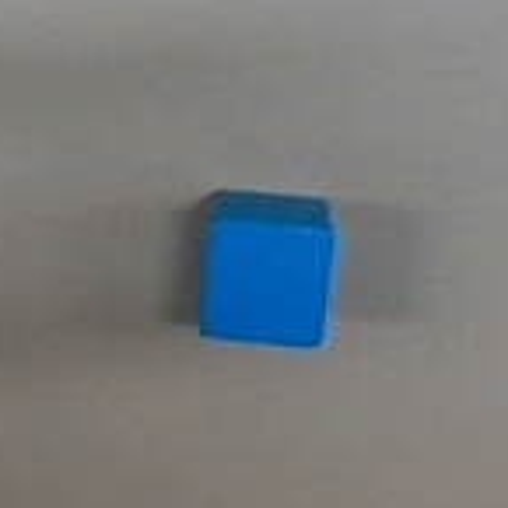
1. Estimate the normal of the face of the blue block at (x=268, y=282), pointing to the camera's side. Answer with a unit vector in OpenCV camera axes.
(-0.09, 0.23, -0.97)
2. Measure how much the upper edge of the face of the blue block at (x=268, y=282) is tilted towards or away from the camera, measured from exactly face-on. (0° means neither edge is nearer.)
towards by 14°
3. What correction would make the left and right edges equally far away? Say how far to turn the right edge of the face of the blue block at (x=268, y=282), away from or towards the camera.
turn it away from the camera by 4°
